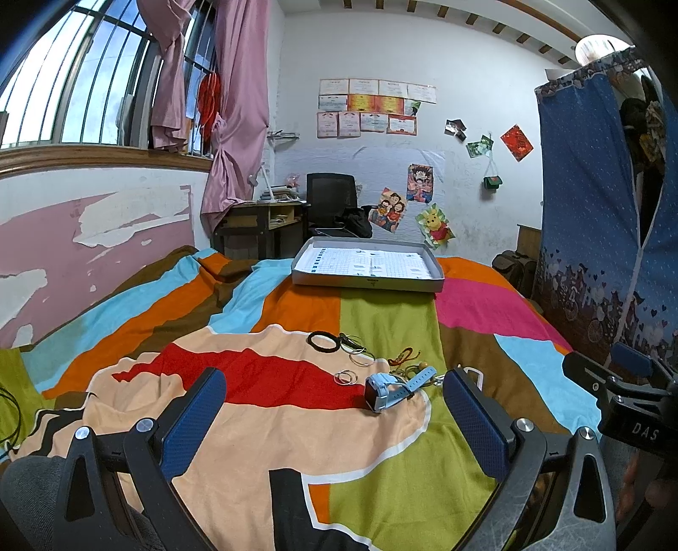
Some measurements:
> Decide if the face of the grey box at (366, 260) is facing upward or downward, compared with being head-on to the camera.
upward
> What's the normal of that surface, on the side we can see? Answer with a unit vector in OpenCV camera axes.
[0.02, -0.88, -0.48]
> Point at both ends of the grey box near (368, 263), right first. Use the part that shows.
(444, 270) and (291, 258)
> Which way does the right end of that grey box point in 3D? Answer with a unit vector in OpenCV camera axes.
[0.99, 0.08, -0.13]
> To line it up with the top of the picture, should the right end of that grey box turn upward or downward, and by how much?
turn it 5 degrees upward
